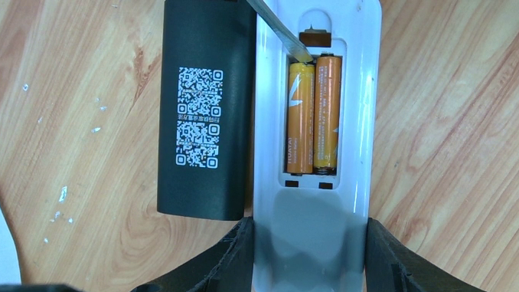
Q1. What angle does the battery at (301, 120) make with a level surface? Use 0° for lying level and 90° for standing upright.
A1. 1 deg

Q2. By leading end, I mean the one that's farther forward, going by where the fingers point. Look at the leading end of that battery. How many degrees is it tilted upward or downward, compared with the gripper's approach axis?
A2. 46 deg up

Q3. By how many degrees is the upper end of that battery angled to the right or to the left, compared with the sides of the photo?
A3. 2 deg right

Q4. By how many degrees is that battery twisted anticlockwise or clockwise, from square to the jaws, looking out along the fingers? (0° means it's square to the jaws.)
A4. 1 deg clockwise

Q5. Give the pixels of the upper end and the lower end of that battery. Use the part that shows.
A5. (302, 63) and (299, 173)

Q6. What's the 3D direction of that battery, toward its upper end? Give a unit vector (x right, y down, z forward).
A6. x=0.02, y=-1.00, z=-0.01

